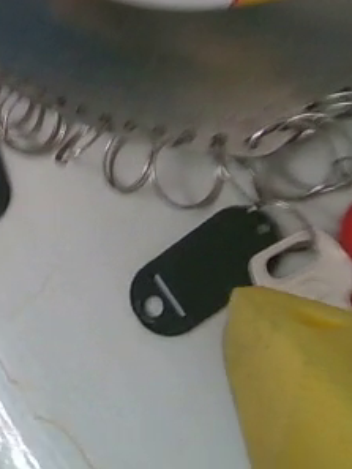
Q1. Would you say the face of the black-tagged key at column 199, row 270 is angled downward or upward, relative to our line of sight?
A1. up

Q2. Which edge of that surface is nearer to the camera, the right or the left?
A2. right

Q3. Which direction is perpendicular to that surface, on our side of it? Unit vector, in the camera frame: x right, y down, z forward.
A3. (-0.23, -0.20, -0.95)

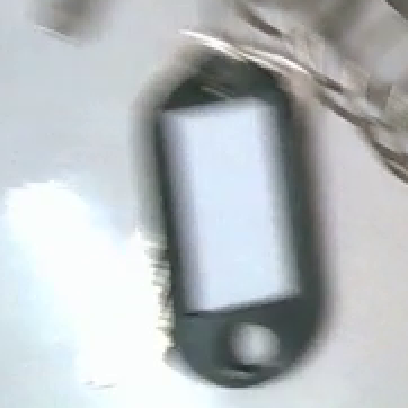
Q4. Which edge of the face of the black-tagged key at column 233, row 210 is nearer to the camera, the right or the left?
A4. right

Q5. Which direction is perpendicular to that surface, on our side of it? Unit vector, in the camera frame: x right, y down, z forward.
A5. (-0.39, -0.15, -0.91)

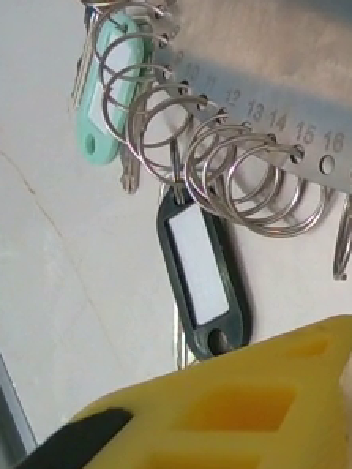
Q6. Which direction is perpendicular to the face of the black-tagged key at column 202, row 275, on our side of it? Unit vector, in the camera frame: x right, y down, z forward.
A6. (-0.81, 0.02, -0.58)

